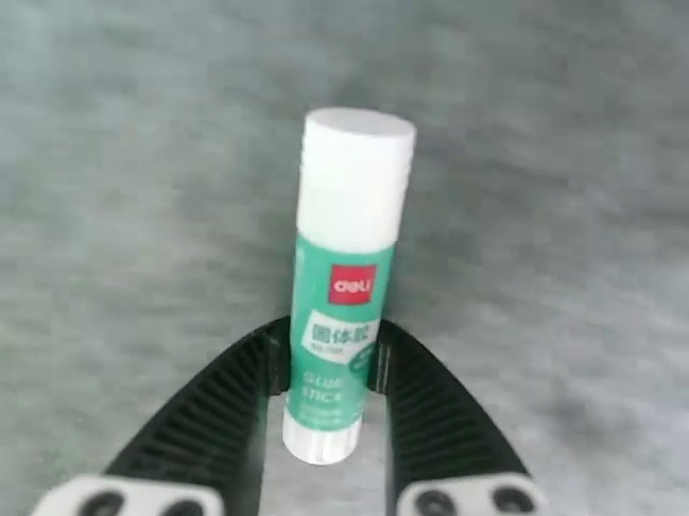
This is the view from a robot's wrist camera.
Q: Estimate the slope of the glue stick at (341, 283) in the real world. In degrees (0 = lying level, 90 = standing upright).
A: 1 degree
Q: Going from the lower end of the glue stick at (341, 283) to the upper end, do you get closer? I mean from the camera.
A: Yes
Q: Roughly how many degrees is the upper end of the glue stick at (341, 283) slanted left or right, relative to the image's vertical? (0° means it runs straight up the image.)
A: Right by 7 degrees
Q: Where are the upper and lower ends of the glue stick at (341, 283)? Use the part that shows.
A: (363, 109) and (318, 464)
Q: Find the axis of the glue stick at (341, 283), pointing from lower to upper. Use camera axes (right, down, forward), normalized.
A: [0.11, -0.85, -0.51]
